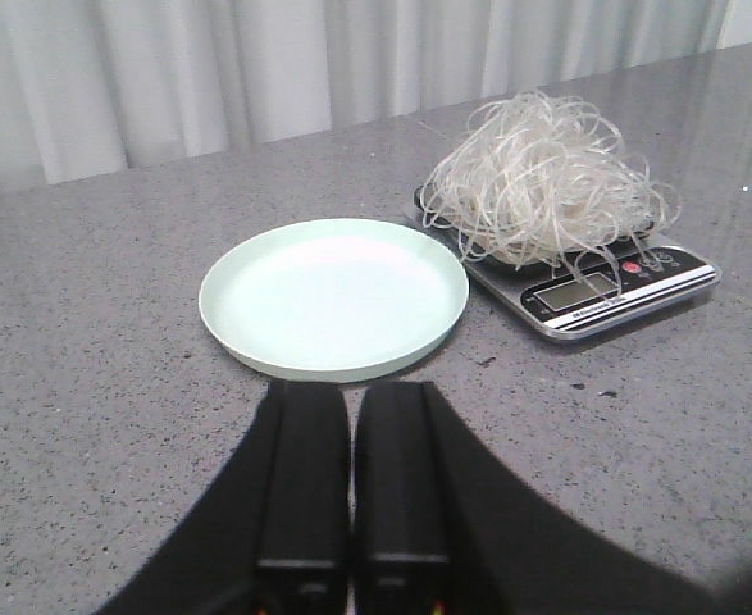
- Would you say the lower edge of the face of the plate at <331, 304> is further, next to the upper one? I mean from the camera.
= No
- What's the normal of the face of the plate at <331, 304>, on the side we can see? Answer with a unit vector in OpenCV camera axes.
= x=-0.04, y=-0.81, z=-0.59
